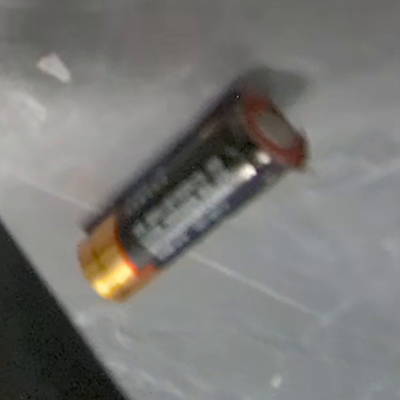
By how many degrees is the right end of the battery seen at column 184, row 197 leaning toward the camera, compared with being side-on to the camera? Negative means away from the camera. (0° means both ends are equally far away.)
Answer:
35
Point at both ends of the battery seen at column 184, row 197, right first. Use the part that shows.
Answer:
column 282, row 110 and column 88, row 281
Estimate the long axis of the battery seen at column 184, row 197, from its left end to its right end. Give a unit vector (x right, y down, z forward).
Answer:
(0.63, -0.55, -0.55)
